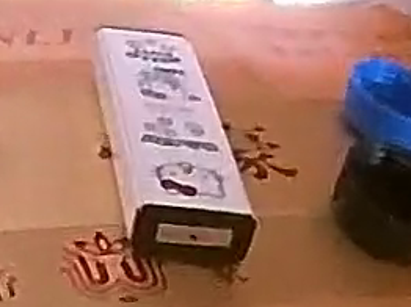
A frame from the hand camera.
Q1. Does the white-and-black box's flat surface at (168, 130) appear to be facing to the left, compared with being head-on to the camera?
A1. no

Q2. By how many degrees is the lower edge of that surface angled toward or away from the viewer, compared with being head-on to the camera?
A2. toward by 58°

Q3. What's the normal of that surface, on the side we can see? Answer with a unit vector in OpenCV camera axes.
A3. [0.23, -0.82, -0.53]

